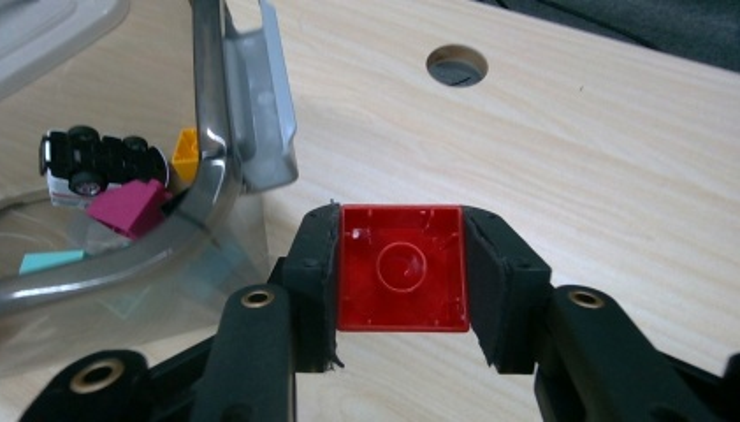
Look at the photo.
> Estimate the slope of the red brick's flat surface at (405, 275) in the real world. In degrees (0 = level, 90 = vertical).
6 degrees
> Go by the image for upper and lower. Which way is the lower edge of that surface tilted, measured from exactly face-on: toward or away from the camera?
toward
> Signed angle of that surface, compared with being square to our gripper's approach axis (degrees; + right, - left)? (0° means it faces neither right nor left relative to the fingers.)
-7
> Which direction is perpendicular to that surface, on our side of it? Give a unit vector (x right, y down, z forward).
[-0.08, -0.37, -0.93]
